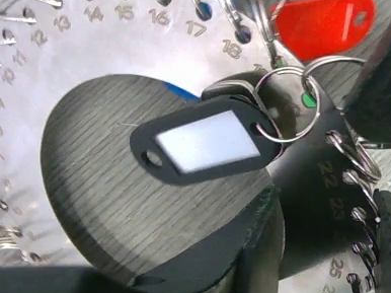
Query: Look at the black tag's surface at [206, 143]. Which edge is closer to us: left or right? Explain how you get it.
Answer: Normal (right, down, forward): x=-0.44, y=0.53, z=-0.72
Result: right
